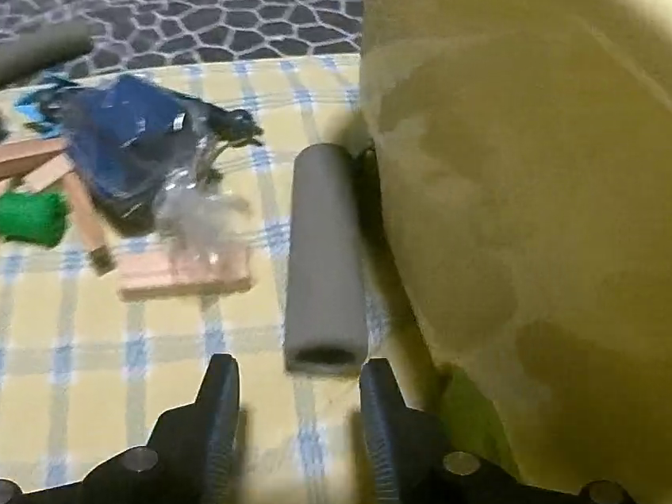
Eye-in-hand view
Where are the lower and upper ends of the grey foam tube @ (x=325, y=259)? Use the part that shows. (x=326, y=374) and (x=322, y=144)
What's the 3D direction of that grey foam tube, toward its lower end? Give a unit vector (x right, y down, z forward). (0.03, 0.81, -0.59)
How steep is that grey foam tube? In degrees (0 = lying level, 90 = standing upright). 2°
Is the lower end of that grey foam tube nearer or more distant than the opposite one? nearer
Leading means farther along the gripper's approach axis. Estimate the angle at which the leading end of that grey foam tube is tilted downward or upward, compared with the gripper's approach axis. 38° up
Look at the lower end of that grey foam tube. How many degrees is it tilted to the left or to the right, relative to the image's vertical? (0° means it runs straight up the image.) 1° right
